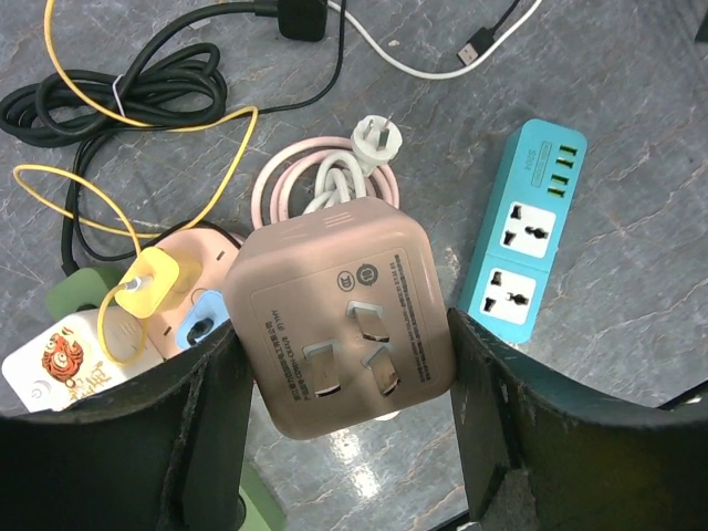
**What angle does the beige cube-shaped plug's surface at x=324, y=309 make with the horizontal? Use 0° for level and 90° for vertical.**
15°.

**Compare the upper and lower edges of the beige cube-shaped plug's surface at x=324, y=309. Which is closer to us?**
Upper.

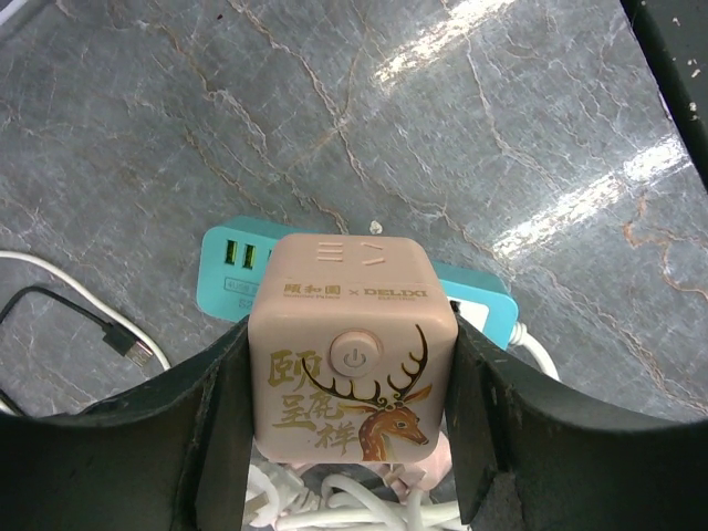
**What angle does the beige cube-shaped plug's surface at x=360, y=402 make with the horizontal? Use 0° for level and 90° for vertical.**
9°.

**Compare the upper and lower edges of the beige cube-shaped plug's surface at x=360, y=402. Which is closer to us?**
Upper.

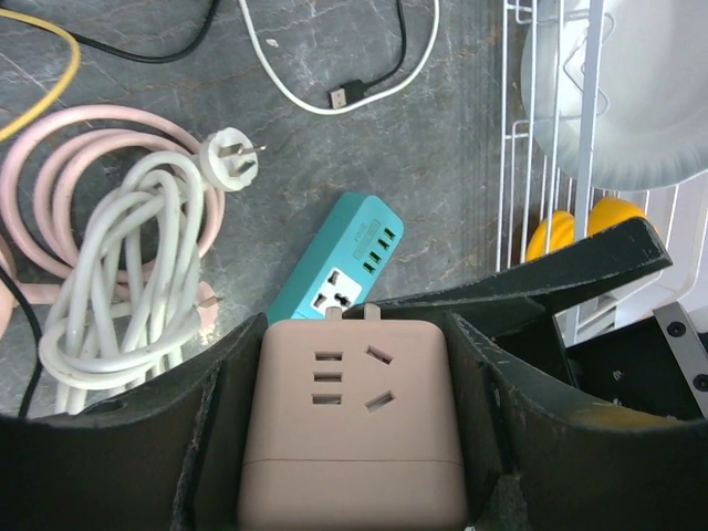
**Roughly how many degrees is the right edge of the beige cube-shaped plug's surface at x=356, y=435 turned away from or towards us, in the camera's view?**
1° towards.

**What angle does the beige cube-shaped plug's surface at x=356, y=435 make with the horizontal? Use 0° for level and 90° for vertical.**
65°.

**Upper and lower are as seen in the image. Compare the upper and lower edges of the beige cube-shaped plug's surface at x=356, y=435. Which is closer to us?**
Lower.

